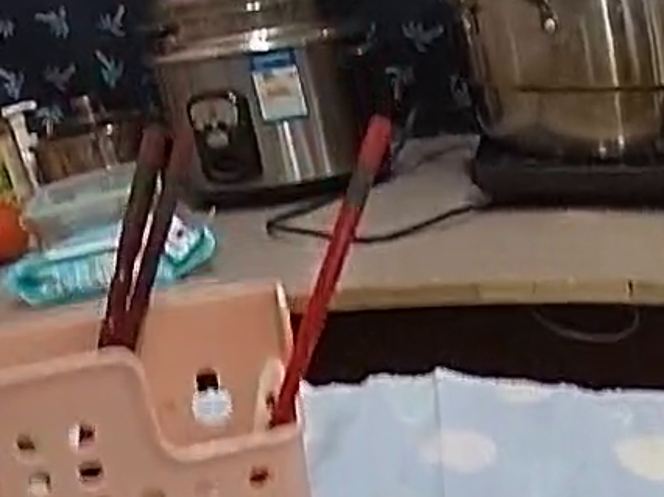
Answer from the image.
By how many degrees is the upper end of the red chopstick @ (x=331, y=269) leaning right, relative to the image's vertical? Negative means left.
19

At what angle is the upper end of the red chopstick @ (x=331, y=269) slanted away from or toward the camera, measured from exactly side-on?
6 degrees away

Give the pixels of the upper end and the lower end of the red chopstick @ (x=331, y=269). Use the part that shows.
(x=384, y=114) and (x=276, y=426)

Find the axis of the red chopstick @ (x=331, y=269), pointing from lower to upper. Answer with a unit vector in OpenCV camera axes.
[0.33, -0.94, 0.12]

